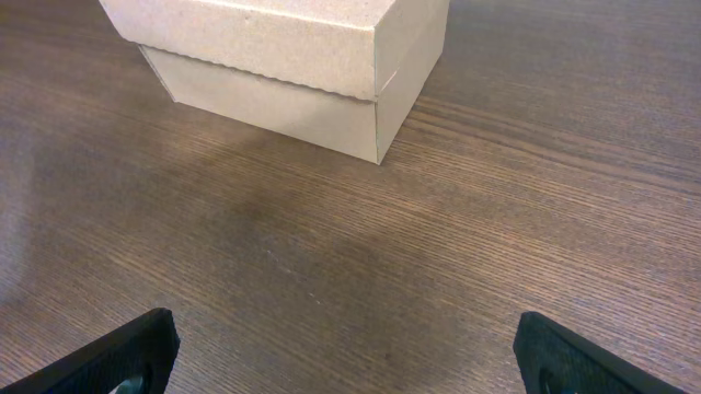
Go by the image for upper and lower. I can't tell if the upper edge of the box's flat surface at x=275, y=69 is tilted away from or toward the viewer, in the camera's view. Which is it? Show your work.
Normal (right, down, forward): [-0.43, 0.80, -0.41]
Result: Toward the viewer
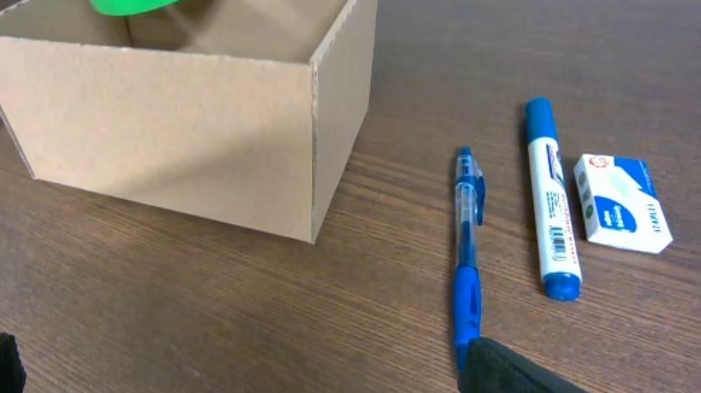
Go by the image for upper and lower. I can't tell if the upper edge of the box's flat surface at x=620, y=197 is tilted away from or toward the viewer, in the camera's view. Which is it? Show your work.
Normal (right, down, forward): [0.04, -0.63, -0.78]
Result: Away from the viewer
